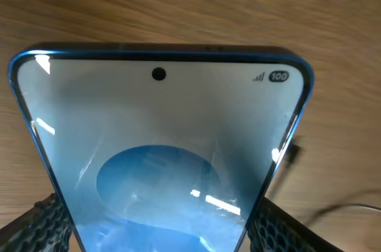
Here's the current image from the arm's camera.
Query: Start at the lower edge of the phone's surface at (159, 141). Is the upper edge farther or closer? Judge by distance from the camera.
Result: closer
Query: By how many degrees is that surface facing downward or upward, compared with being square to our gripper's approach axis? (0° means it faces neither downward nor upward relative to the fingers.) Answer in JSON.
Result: {"direction": "down", "degrees": 7}
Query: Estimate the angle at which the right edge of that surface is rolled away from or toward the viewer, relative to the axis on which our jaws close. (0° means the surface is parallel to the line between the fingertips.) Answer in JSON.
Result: {"direction": "toward", "degrees": 2}
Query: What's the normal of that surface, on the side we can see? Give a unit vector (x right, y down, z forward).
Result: x=0.06, y=0.55, z=-0.84
